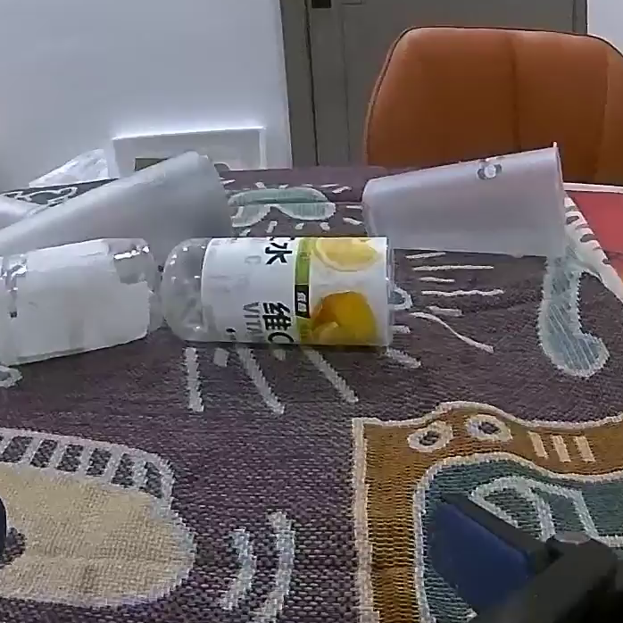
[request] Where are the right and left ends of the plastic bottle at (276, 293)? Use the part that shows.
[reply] (391, 291) and (161, 296)
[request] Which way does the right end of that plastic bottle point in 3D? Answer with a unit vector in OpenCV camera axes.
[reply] x=0.99, y=-0.02, z=-0.15
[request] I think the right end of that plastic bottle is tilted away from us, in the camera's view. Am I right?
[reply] no
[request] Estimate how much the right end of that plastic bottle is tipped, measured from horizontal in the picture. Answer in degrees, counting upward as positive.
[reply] 1
